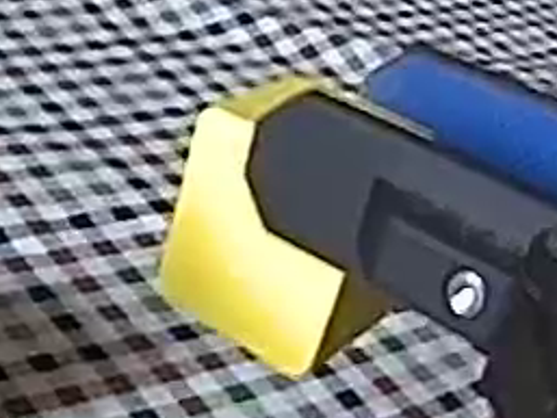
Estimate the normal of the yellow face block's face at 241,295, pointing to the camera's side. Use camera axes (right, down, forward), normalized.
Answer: [-0.51, 0.26, -0.82]
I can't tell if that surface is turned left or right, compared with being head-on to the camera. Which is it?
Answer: left
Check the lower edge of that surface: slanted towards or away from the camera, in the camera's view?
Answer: away
